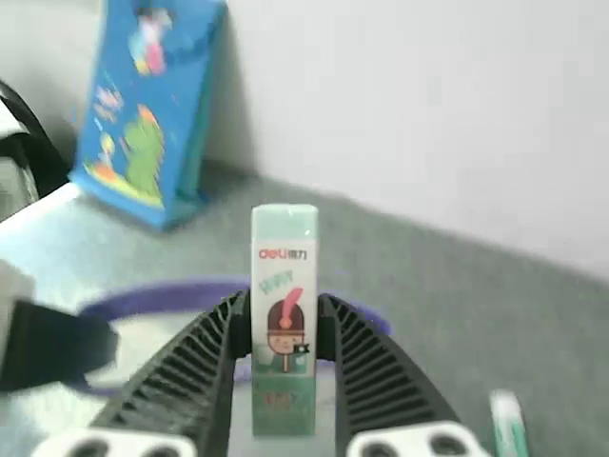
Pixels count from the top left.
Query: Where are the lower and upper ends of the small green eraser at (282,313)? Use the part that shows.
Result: (282,436) and (282,204)
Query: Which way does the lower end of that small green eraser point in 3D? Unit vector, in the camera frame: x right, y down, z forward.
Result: x=-0.01, y=0.99, z=0.14
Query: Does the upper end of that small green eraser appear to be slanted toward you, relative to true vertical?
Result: nope
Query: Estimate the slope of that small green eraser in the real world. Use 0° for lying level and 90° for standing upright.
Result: 57 deg
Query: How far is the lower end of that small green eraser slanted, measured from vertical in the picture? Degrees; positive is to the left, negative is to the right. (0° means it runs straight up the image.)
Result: 0
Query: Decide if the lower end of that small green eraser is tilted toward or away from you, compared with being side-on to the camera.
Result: away
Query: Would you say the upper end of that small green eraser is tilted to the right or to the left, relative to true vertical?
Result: right
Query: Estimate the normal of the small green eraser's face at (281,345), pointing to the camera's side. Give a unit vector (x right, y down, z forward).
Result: x=-0.13, y=0.13, z=-0.98
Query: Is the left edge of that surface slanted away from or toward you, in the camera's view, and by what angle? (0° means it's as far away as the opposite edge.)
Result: away by 11 deg
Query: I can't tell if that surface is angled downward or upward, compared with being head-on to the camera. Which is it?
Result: down
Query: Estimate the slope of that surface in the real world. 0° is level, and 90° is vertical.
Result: 57 deg
